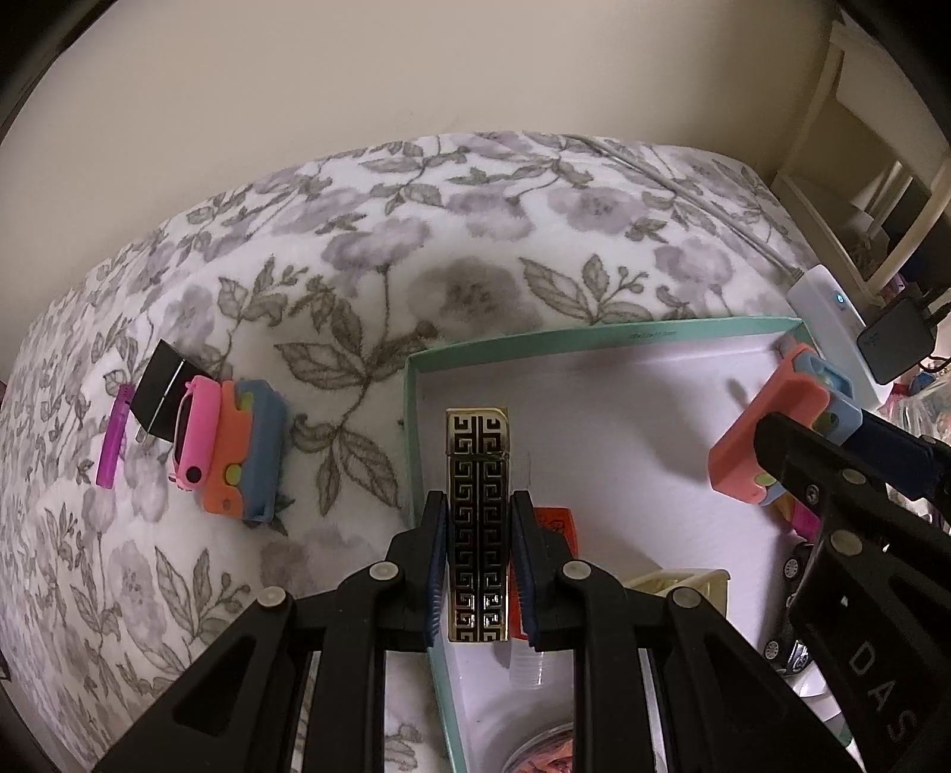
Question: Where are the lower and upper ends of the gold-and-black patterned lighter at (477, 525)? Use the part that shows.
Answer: (477, 642) and (477, 408)

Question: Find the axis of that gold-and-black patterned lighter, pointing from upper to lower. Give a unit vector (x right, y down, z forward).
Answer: (0.00, 0.97, -0.23)

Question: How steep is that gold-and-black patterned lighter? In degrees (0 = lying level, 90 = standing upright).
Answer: 11 degrees

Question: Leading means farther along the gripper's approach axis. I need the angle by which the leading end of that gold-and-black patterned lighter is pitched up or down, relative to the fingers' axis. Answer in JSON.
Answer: {"direction": "up", "degrees": 65}

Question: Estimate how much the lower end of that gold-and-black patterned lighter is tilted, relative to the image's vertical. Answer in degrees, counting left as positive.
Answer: 0

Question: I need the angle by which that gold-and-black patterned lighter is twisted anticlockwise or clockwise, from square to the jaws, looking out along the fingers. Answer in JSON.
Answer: {"direction": "none", "degrees": 0}

